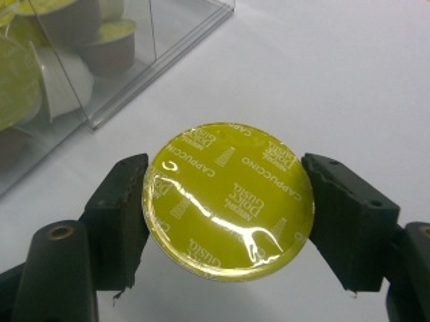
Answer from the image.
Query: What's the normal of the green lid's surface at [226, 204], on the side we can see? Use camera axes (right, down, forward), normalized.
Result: x=0.09, y=-0.44, z=-0.89
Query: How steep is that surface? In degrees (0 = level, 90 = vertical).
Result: 3 degrees
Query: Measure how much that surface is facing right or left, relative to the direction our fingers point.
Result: 3 degrees right
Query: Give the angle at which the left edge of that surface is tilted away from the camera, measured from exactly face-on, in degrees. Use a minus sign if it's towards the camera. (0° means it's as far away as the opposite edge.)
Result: -7
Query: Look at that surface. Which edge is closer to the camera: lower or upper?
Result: lower
